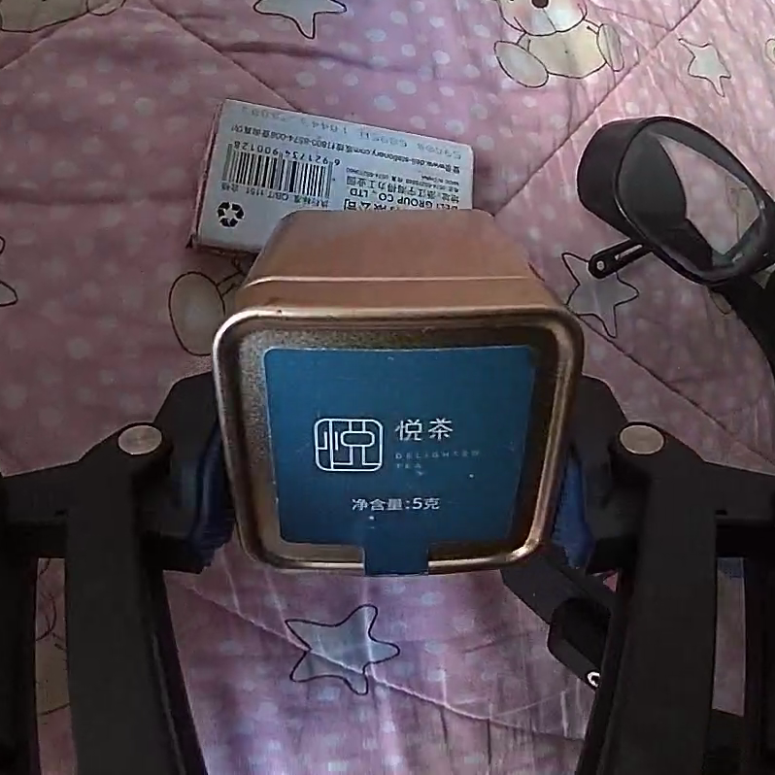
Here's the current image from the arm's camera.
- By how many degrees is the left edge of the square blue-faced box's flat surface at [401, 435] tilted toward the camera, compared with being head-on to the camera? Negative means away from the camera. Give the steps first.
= Normal (right, down, forward): [0.00, 0.48, -0.88]
Result: 2
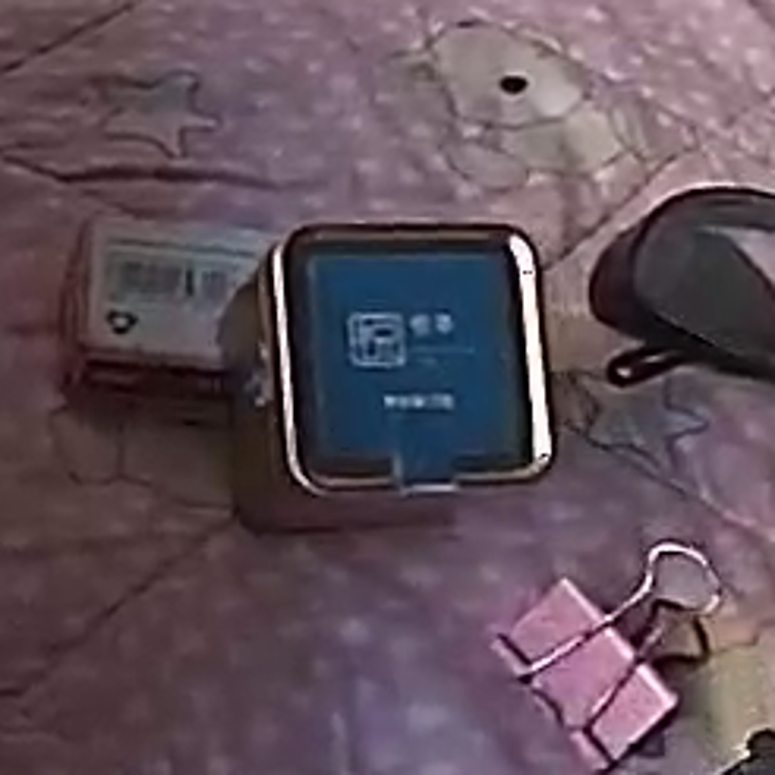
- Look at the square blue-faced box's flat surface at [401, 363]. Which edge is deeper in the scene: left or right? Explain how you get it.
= Normal (right, down, forward): [0.25, -0.19, -0.95]
Result: right
